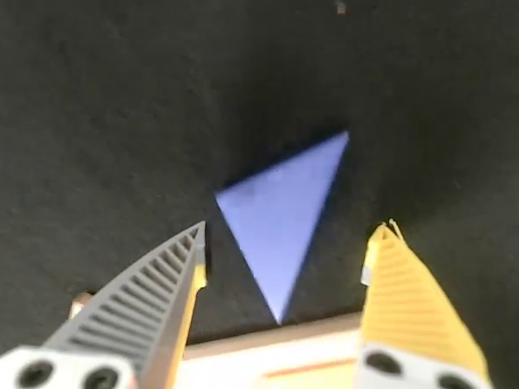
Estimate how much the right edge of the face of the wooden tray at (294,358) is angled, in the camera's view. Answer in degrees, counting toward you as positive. 6
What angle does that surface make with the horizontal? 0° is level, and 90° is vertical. 0 degrees.
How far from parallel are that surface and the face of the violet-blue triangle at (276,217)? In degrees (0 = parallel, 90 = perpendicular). 1 degree.
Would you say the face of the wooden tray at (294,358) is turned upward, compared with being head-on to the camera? No.
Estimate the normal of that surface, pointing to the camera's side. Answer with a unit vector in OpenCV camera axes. x=-0.14, y=0.37, z=-0.92
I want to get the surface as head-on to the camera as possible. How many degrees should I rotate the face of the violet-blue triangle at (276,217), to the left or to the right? Turn it right by 5 degrees.
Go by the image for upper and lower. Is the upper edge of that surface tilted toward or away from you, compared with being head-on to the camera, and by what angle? Toward by 25 degrees.
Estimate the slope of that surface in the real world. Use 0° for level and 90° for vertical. 1 degree.
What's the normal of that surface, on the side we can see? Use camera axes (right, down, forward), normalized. x=-0.12, y=0.37, z=-0.92
